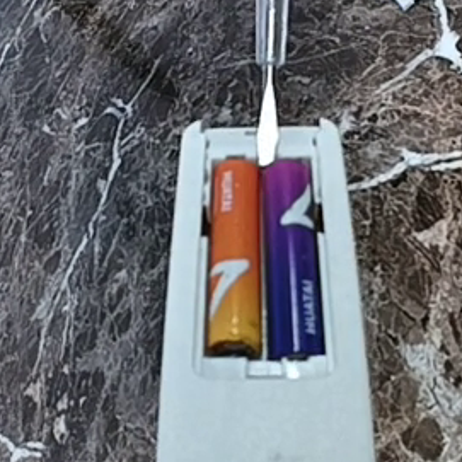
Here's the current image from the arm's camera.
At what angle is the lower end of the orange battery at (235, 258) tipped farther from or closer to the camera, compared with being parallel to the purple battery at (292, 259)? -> 1° closer to the camera.
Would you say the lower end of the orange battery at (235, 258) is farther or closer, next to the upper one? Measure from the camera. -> Closer.
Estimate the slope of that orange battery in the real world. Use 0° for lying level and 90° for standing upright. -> 6°.
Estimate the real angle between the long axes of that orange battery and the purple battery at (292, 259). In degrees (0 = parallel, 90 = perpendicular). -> 1°.
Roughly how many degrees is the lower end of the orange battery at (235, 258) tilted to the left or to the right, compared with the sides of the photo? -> 0°.
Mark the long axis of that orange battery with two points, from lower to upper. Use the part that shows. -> (235, 357) and (236, 159)
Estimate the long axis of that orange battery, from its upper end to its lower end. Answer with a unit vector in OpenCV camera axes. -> [-0.01, 0.82, -0.57]
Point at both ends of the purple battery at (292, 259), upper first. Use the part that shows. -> (286, 160) and (297, 358)
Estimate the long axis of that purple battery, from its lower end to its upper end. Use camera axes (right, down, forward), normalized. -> [0.01, -0.82, 0.57]
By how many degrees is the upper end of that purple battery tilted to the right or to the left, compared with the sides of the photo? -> 3° to the left.
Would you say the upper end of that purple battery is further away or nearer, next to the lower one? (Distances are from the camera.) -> Further away.
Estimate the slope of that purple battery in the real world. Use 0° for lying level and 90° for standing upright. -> 5°.
